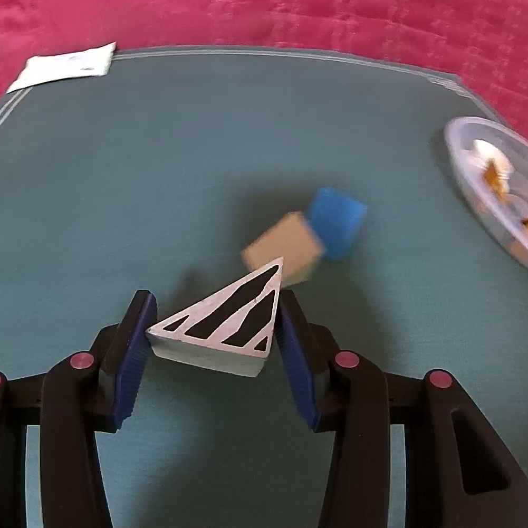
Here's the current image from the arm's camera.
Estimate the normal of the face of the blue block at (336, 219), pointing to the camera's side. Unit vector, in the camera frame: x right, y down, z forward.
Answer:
(-0.22, 0.08, -0.97)
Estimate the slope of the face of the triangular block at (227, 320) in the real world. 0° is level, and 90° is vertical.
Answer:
8 degrees
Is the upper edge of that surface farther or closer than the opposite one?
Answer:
Farther
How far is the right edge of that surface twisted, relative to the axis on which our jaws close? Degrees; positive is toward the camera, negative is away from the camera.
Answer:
1
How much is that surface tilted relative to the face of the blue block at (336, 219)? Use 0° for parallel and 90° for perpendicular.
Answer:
51 degrees
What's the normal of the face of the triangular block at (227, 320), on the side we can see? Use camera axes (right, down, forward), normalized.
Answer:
(0.09, -0.68, -0.73)
